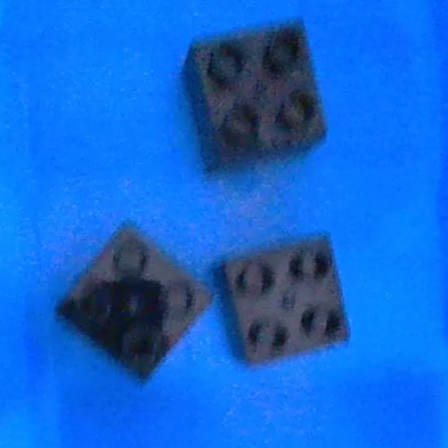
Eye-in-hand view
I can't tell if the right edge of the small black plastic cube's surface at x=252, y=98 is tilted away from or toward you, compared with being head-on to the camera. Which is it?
away
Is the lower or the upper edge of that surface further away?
upper
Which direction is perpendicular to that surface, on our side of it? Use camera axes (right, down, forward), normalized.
[0.18, -0.12, -0.98]
